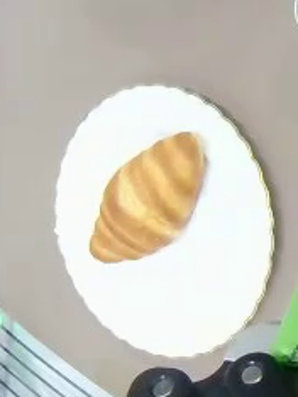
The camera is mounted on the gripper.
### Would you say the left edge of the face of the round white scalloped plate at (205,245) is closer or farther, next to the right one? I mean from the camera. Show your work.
Normal (right, down, forward): [-0.56, 0.04, -0.83]
Result: Farther.

